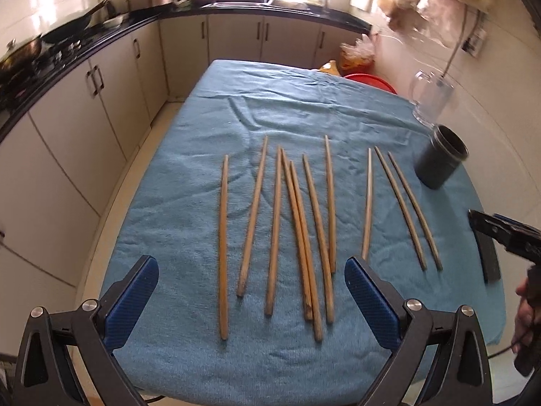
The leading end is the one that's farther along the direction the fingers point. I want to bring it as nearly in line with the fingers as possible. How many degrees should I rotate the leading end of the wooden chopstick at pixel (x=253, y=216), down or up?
Turn it 38° down.
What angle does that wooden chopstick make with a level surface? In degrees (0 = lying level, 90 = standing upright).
0°.
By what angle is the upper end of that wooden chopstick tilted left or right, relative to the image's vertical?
9° right.
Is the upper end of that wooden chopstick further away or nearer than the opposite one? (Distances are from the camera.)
Further away.
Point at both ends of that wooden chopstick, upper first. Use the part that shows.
(x=266, y=135) and (x=239, y=296)
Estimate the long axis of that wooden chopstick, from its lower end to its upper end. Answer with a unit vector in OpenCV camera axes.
[0.10, -0.82, 0.57]
